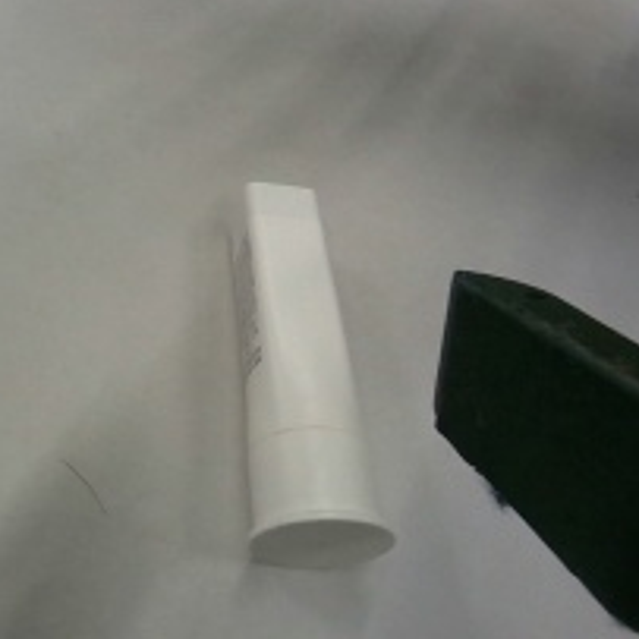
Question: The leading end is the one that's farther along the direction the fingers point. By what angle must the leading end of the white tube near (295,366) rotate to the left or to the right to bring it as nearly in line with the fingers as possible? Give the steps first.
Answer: Ends: upper (270,181); lower (320,567)
Axis, lower to upper (right, down, forward): (-0.12, -0.79, 0.60)
Fingers: (-0.25, -0.38, 0.89)
Result: Turn it 3 deg left.

